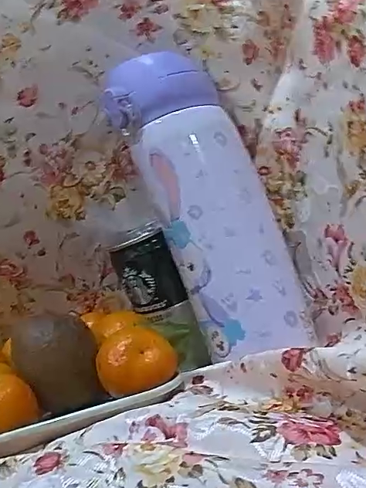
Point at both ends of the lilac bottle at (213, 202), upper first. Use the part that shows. (141, 54) and (272, 357)
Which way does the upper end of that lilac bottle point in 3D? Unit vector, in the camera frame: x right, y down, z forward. x=-0.36, y=-0.93, z=0.09
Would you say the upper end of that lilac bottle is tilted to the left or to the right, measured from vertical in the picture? Left
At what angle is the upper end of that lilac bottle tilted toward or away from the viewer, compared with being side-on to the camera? 9 deg away
